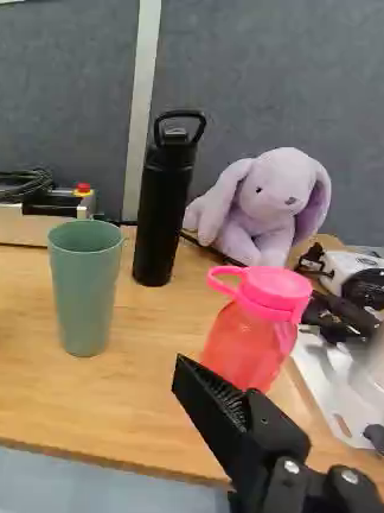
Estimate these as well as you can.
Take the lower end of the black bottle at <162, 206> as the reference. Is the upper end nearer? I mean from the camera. yes
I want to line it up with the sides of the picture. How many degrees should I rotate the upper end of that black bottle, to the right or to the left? turn it left by 9°
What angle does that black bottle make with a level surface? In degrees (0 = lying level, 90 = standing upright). 88°
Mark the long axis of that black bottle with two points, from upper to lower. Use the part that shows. <177, 110> and <149, 286>
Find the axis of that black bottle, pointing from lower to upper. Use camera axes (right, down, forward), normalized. [0.18, -0.87, -0.47]
